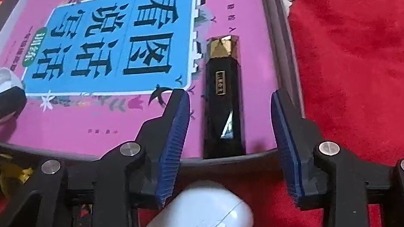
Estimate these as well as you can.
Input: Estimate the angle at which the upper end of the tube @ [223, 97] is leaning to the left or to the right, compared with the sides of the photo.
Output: 1 degree to the left
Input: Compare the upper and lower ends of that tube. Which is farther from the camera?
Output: the upper end
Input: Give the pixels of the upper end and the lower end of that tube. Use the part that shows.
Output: [222, 36] and [224, 159]
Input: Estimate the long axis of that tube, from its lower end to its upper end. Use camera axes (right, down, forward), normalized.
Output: (0.03, -0.93, 0.35)
